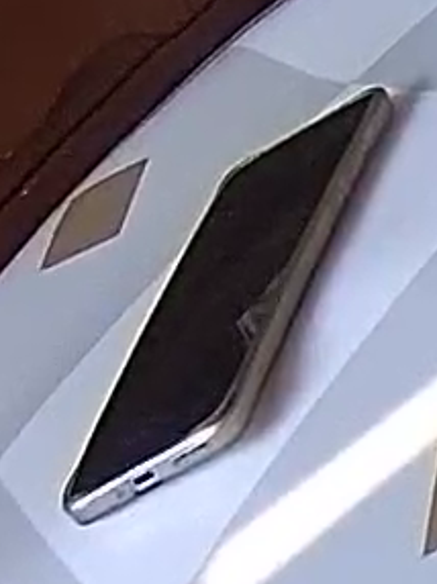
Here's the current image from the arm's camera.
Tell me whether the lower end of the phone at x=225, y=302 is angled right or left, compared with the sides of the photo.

Left.

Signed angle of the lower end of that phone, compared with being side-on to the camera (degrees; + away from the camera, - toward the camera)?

-38

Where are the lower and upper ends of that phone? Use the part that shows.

x=102, y=538 and x=369, y=78

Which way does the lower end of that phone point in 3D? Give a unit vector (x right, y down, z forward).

x=-0.43, y=0.67, z=-0.60

